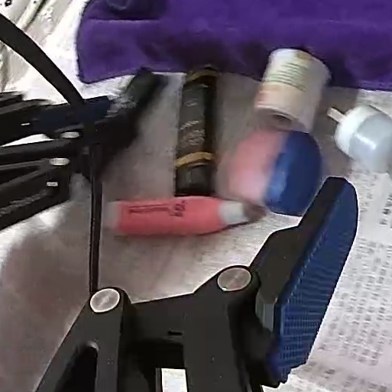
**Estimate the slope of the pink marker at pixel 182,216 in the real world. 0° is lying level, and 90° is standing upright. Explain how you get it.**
Ends: left 103,217; right 262,212
Axis, right to left (right, down, forward): (-0.84, 0.07, 0.54)
Up: (-0.57, -0.42, -0.71)
Result: 3 degrees.

